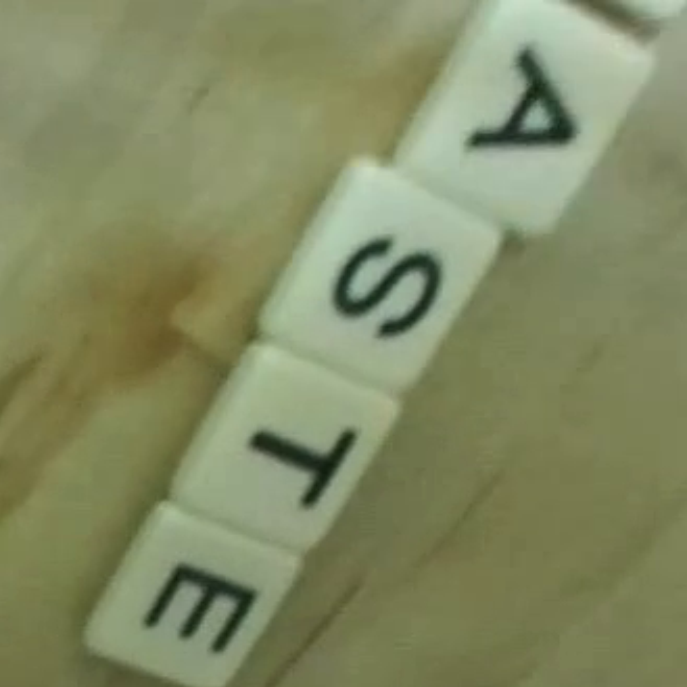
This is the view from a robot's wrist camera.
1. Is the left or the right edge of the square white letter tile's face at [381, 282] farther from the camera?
the right edge
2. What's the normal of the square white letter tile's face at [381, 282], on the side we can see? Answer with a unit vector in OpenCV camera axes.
x=0.46, y=0.27, z=-0.85
